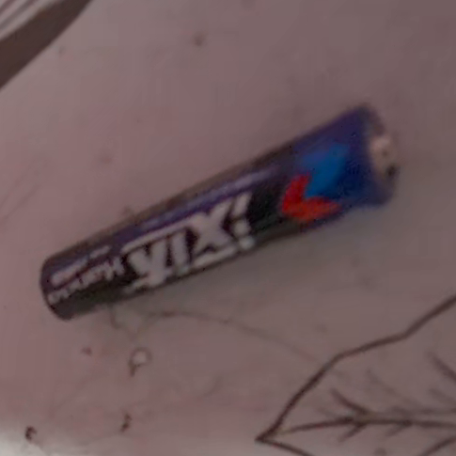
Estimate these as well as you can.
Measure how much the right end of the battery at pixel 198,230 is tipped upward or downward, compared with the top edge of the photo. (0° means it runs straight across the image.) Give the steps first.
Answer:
Ends: right 393,144; left 44,298
Result: Upward by 24 deg
